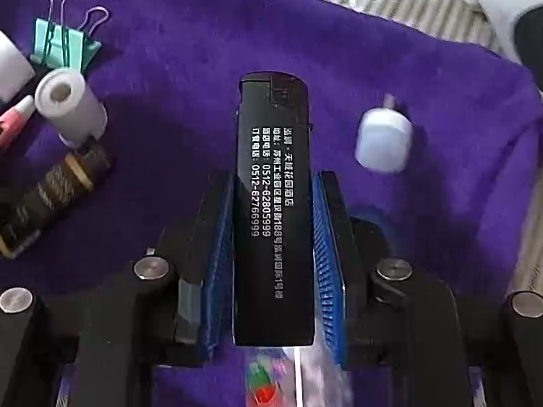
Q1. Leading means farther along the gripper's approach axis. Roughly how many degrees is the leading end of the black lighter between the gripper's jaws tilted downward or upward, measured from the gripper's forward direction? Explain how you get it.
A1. Ends: upper (275, 72); lower (270, 346)
Axis, lower to upper (right, down, forward): (0.02, -0.98, 0.18)
Fingers: (0.00, -0.53, 0.85)
Result: 48 degrees upward

